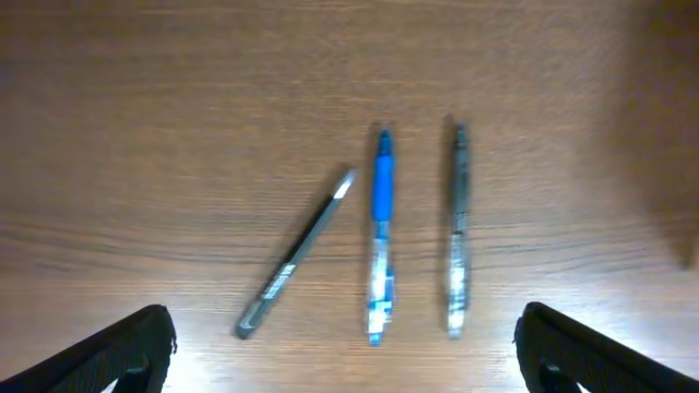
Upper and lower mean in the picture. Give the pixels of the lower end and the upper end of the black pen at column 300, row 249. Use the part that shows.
column 239, row 337 and column 354, row 169
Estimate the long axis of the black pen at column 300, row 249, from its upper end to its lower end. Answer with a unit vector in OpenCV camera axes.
[-0.56, 0.82, 0.12]
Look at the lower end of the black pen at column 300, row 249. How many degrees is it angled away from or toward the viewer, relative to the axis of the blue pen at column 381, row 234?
2 degrees toward the viewer
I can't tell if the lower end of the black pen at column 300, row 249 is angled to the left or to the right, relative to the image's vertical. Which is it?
to the left
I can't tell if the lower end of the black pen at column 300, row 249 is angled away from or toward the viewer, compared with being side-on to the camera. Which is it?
away from the viewer
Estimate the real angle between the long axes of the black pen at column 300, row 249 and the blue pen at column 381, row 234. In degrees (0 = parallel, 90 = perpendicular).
34 degrees
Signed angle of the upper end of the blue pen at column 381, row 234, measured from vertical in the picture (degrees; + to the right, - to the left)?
1
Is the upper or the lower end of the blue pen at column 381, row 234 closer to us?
the upper end
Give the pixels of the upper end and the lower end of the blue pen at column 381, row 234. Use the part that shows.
column 384, row 129 and column 379, row 345
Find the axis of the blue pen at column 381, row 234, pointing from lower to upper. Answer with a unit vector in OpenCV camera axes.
[0.00, -0.98, -0.20]
